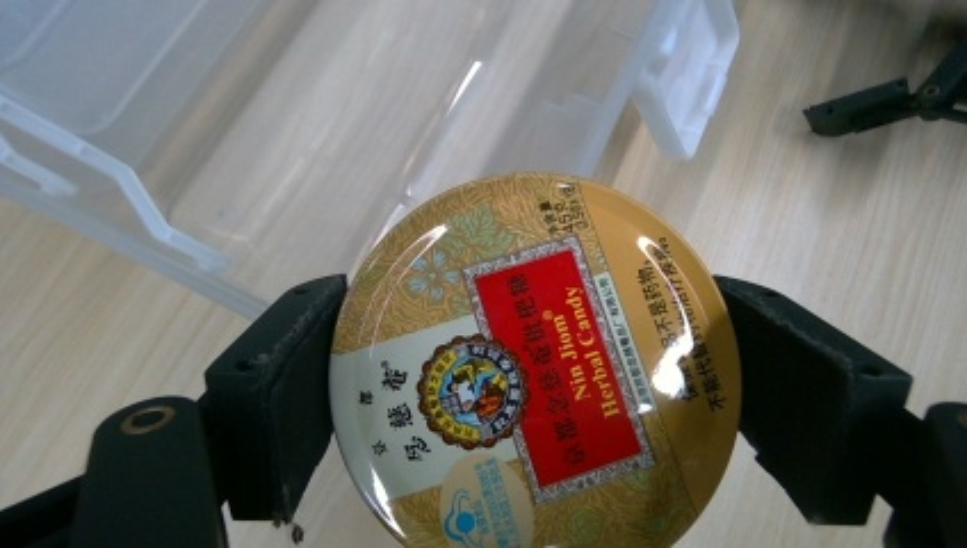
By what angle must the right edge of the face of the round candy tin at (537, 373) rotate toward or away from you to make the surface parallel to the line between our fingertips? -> turn it 2 degrees toward me
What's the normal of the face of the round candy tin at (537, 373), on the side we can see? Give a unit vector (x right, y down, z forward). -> (0.03, -0.12, -0.99)
